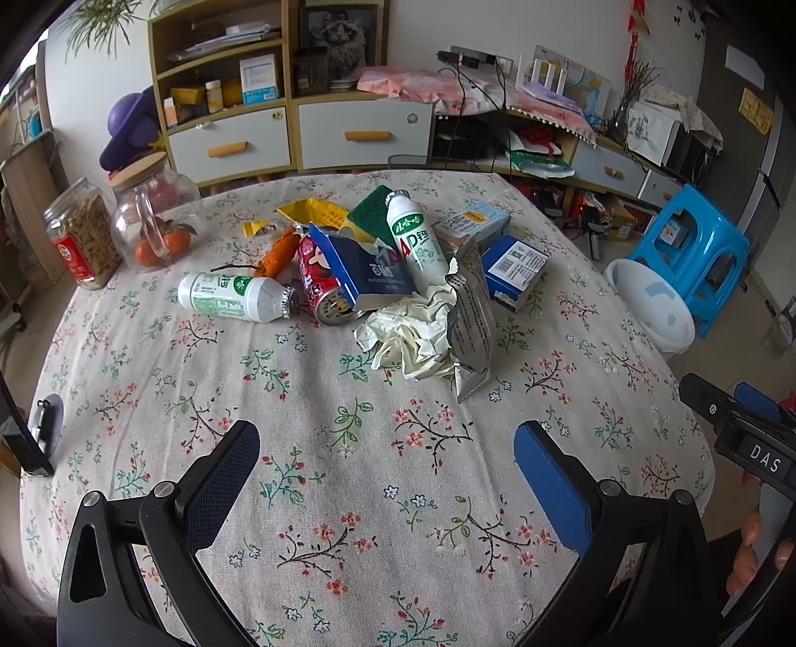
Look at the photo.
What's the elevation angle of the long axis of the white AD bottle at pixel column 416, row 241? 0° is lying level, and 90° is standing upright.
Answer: 22°
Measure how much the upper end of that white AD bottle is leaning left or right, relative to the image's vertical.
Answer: left by 23°
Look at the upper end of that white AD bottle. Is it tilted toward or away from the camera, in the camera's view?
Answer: away
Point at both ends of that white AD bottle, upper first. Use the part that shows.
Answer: column 394, row 191 and column 436, row 291
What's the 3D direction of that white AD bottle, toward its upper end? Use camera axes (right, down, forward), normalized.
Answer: [-0.32, -0.91, 0.25]
